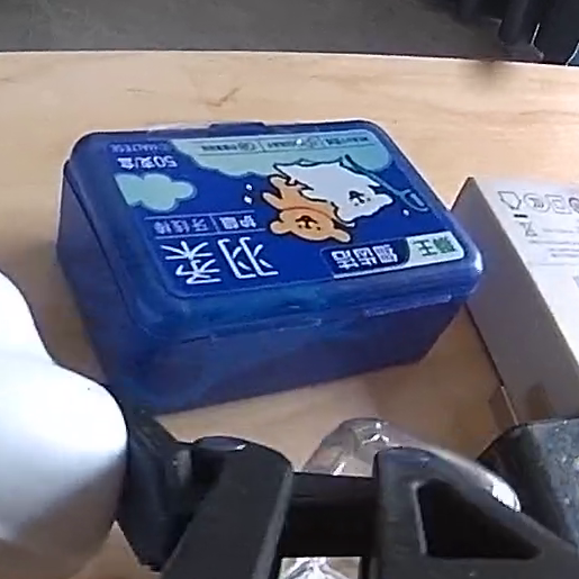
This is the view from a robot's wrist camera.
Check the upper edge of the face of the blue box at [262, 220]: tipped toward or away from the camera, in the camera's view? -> Away
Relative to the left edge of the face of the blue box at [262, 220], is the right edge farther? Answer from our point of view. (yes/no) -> Yes
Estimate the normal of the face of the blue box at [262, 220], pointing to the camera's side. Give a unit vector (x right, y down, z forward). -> [0.32, -0.68, -0.66]
